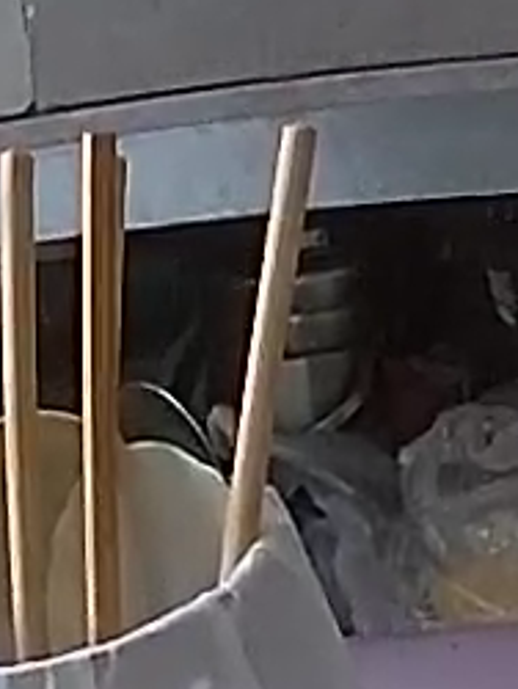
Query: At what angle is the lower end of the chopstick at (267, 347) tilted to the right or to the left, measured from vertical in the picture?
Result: 8° left.
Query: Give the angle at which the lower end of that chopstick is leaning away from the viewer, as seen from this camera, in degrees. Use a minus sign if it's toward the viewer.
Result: 0
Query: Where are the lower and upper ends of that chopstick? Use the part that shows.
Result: (235, 573) and (302, 122)
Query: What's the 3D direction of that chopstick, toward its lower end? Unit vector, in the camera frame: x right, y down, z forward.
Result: (-0.13, 0.99, -0.01)
